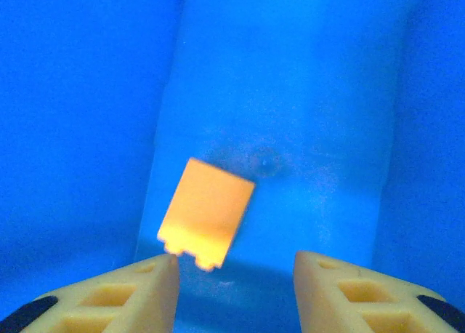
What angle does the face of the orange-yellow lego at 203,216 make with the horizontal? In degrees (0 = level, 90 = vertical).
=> 3°
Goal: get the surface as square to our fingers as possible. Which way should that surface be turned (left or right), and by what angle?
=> Turn it 4° right
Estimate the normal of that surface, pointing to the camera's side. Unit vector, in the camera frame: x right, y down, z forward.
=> (-0.07, -0.04, -1.00)
